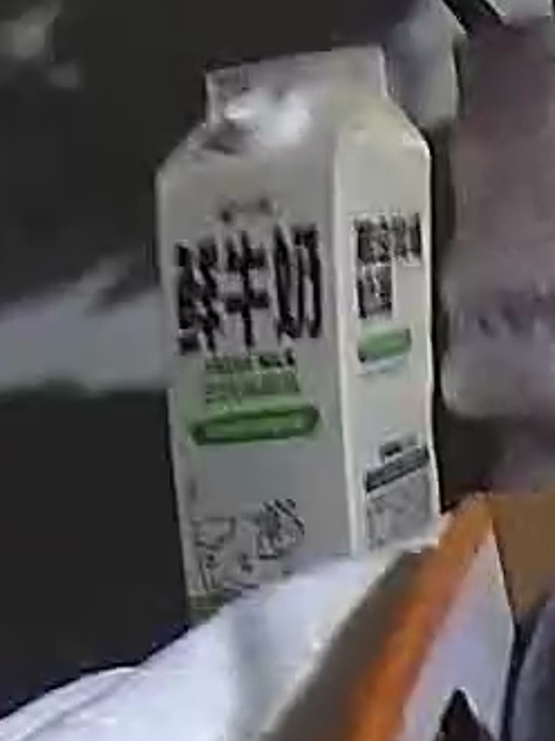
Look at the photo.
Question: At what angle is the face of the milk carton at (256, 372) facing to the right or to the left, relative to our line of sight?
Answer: 28° to the left

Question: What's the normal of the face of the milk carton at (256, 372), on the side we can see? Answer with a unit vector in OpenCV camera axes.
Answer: [-0.46, 0.11, -0.88]

